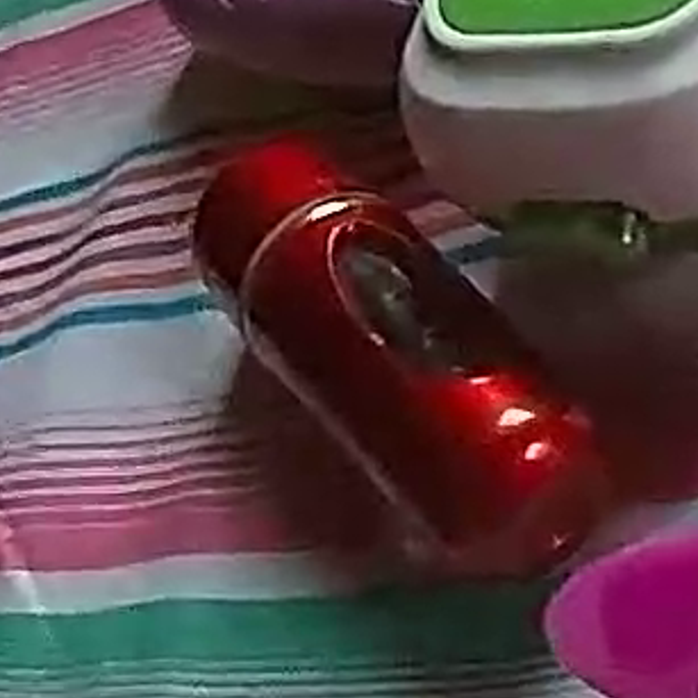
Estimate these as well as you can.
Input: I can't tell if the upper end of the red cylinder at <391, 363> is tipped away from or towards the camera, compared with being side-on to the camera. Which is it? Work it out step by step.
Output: Ends: upper <224, 163>; lower <565, 558>
Axis, lower to upper (right, down, forward): x=-0.53, y=-0.62, z=0.58
Result: Away from the camera
